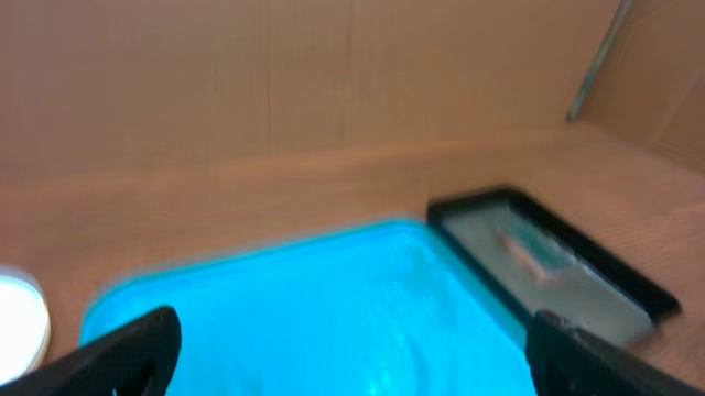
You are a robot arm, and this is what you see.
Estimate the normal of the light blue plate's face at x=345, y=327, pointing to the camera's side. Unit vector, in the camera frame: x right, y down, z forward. (0.12, -0.79, -0.60)
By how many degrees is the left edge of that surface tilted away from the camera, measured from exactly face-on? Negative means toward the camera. -7
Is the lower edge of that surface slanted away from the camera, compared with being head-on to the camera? no
